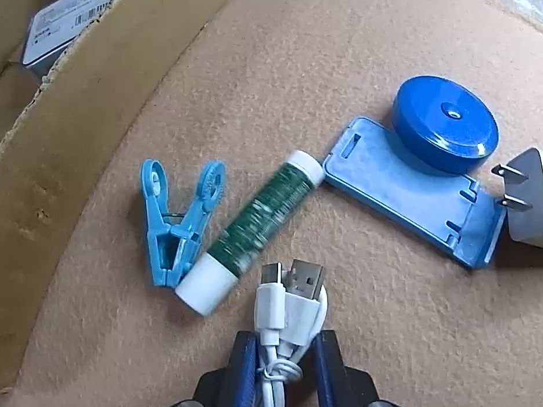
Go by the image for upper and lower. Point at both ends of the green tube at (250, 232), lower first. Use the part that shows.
(189, 307) and (313, 157)
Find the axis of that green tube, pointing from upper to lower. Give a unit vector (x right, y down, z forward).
[-0.63, 0.74, -0.23]
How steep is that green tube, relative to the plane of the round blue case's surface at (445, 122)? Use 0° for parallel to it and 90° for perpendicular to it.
7°
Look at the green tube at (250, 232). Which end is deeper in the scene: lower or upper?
Upper
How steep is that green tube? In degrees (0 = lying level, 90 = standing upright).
1°
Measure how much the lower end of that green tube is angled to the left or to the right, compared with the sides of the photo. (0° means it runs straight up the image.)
40° left
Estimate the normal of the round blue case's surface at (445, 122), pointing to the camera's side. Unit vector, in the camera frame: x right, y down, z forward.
[-0.02, -0.45, -0.89]
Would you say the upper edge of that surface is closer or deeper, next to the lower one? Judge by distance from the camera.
Deeper
